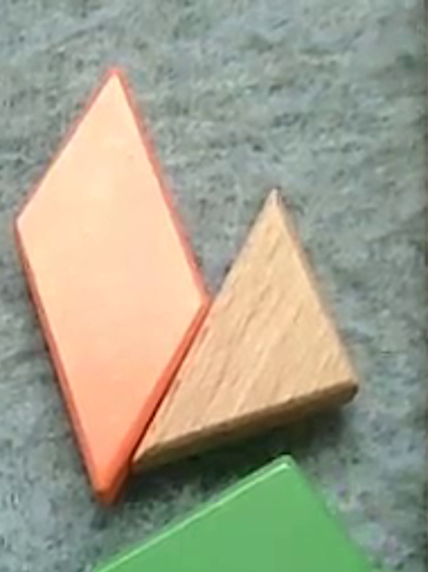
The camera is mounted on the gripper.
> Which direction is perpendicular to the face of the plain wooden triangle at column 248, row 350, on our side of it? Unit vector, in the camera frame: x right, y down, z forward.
[0.00, -0.47, -0.88]
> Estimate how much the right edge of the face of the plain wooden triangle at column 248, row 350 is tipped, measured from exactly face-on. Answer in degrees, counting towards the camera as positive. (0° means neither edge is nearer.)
-2
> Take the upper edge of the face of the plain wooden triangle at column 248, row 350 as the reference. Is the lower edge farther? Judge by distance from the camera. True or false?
false
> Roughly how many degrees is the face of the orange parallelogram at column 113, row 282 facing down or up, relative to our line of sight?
29° up
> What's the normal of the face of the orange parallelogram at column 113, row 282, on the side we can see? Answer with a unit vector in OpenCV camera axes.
[0.00, -0.48, -0.88]
